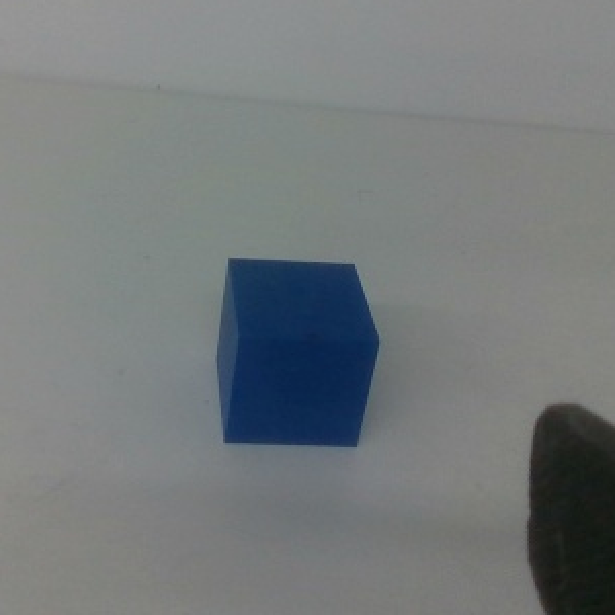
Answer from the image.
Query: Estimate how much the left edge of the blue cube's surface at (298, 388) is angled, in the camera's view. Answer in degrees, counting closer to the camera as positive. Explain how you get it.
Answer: Normal (right, down, forward): [0.10, 0.66, -0.74]
Result: 7
